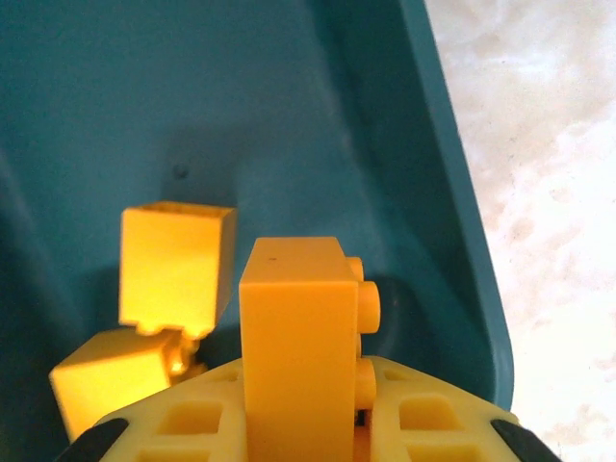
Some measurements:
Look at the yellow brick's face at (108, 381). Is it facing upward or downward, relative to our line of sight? Down
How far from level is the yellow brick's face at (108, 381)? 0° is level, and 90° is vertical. 1°
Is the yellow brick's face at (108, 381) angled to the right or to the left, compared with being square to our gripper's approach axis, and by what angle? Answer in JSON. {"direction": "right", "degrees": 4}
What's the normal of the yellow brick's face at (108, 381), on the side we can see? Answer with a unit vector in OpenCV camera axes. x=0.06, y=0.13, z=-0.99
